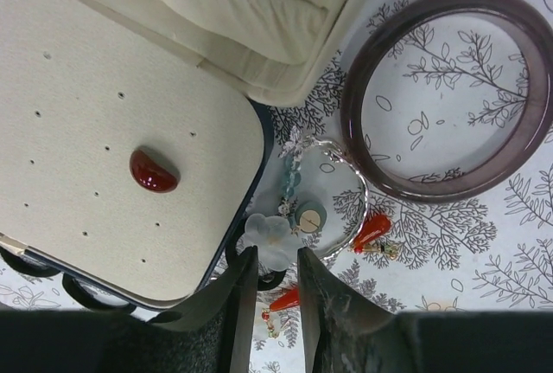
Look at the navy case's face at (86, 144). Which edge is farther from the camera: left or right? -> left
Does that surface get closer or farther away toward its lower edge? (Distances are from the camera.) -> farther away
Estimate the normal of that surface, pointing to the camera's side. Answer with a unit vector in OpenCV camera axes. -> (-0.12, 0.40, -0.91)
